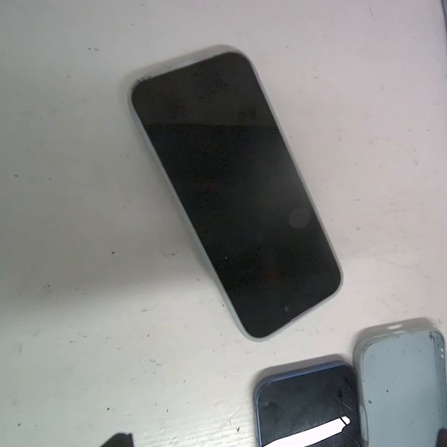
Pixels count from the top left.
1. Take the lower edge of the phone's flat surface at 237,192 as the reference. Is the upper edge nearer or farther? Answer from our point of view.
farther
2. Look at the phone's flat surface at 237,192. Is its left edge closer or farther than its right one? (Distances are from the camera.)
closer
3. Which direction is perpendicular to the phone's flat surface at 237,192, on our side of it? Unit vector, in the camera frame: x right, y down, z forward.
[0.13, -0.14, -0.98]
